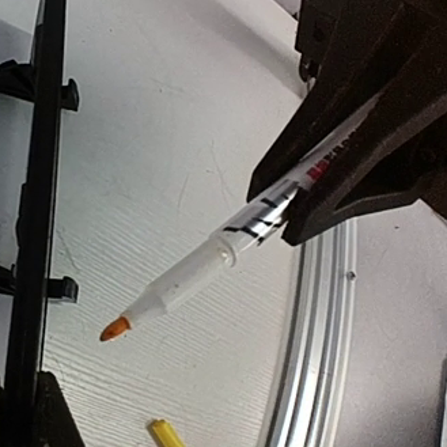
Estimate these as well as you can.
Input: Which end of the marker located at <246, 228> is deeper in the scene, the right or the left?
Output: right
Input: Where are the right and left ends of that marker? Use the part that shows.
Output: <376, 97> and <103, 343>
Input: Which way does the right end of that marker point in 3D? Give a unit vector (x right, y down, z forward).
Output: [0.70, -0.59, 0.40]
